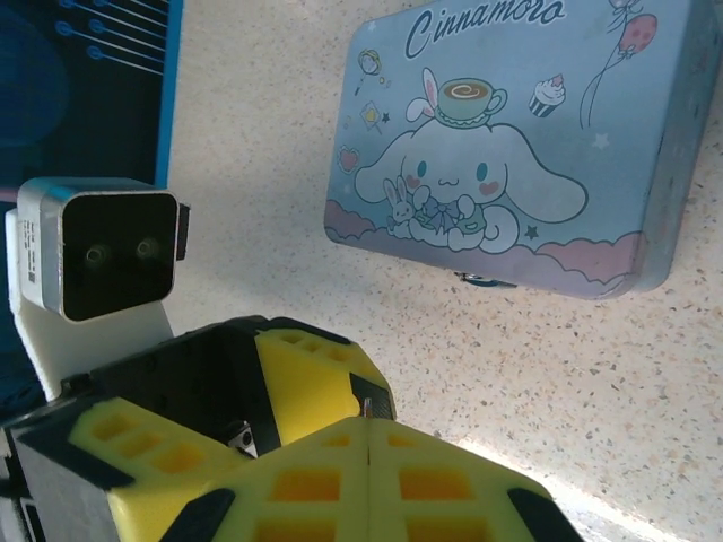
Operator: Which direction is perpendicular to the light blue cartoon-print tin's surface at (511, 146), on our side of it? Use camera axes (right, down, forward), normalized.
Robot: x=-0.72, y=-0.01, z=-0.69
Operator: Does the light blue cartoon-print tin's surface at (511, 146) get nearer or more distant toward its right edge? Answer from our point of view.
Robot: nearer
